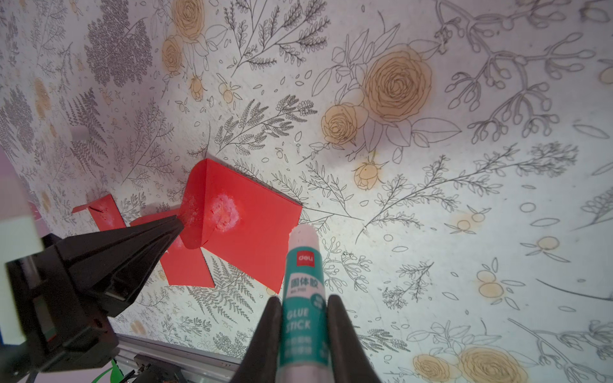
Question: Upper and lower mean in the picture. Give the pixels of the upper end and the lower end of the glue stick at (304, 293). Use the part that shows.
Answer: (303, 224) and (305, 382)

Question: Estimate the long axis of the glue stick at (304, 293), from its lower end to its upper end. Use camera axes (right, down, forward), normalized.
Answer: x=-0.02, y=-0.50, z=0.86

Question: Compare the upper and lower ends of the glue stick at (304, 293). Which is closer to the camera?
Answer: Lower

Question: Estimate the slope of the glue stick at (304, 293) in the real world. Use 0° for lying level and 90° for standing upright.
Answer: 62°

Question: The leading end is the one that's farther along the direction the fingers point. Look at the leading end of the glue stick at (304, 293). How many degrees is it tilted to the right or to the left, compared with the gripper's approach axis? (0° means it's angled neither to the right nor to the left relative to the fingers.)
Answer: 1° left

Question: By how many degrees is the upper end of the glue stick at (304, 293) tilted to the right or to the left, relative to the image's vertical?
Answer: 1° left

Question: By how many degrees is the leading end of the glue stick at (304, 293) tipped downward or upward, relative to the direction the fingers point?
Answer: 3° up

